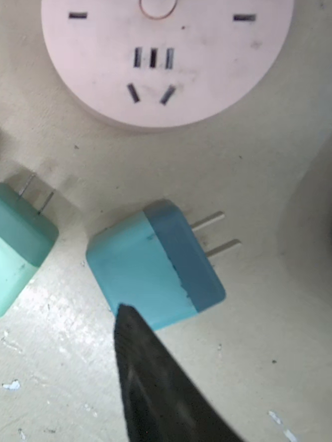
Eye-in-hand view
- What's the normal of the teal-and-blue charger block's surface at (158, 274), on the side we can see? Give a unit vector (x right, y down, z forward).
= (0.15, 0.19, -0.97)
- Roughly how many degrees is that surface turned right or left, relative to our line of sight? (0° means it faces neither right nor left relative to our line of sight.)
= 7 deg right
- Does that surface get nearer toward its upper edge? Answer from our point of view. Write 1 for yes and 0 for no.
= 1
